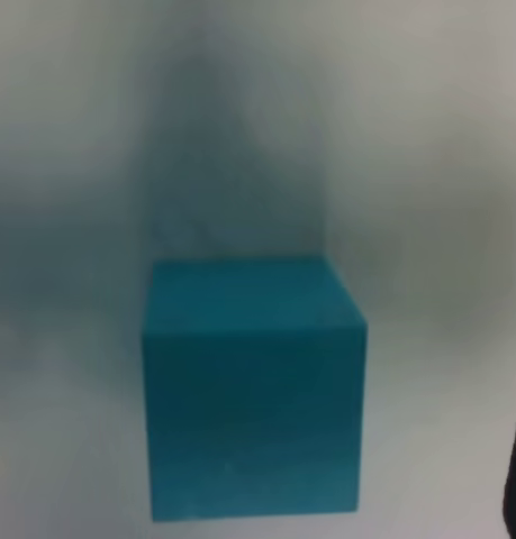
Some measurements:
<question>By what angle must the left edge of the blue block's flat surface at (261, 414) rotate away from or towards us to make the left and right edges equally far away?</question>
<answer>turn it away from us by 5 degrees</answer>
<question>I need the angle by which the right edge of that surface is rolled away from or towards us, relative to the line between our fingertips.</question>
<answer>away from us by 2 degrees</answer>
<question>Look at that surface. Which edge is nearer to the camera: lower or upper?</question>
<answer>the upper edge</answer>
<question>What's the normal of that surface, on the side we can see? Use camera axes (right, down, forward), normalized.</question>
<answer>(0.08, 0.30, -0.95)</answer>
